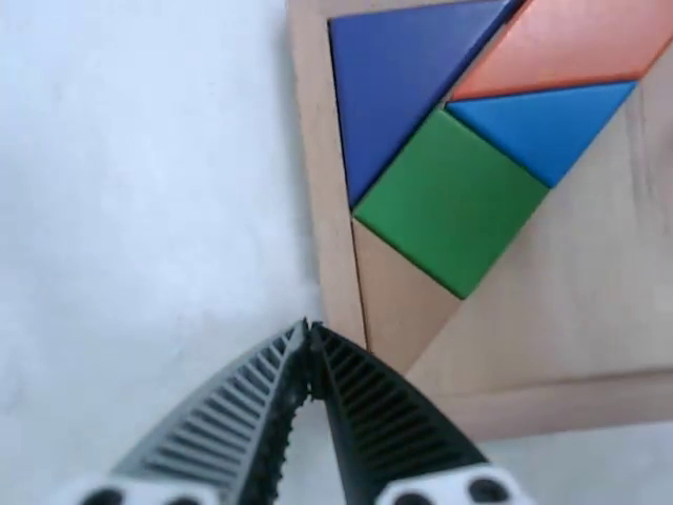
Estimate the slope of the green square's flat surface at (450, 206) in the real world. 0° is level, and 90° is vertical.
1°.
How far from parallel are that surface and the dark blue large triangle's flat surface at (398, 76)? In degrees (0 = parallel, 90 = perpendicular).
2°.
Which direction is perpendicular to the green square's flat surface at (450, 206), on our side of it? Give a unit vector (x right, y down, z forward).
(-0.06, -0.01, -1.00)
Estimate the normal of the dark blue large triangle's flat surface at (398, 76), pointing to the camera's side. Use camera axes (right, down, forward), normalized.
(-0.05, 0.03, -1.00)
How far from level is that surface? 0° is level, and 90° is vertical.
3°.
